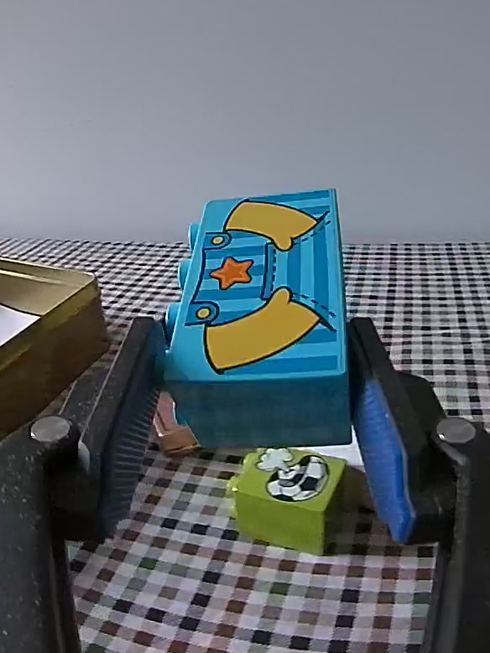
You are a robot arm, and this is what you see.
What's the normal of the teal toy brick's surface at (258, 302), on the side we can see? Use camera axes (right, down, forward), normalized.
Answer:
x=-0.17, y=-0.63, z=-0.76
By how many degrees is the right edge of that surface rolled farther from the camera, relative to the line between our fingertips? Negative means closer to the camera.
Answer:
-10
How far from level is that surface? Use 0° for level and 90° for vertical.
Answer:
22°
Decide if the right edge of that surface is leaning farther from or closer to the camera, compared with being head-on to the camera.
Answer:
closer
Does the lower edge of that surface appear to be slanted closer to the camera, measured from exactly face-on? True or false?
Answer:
true
